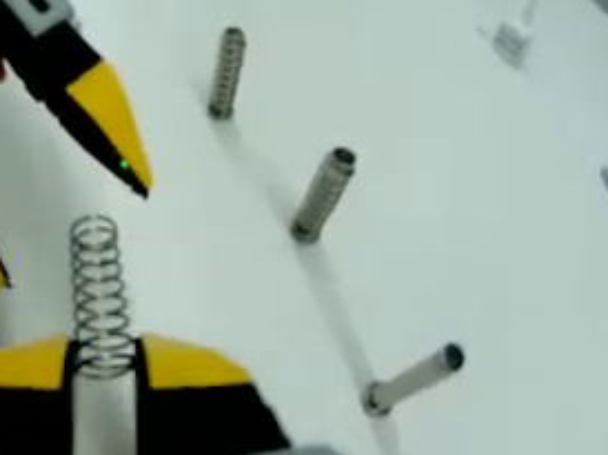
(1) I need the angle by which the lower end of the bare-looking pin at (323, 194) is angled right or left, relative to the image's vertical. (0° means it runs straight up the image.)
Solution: left by 29°
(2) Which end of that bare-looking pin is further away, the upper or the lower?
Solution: the lower end
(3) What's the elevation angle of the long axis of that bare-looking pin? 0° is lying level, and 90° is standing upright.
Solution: 89°
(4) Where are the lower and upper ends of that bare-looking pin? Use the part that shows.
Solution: (297, 240) and (347, 148)
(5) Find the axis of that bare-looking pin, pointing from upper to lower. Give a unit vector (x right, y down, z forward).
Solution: (-0.32, 0.54, 0.78)
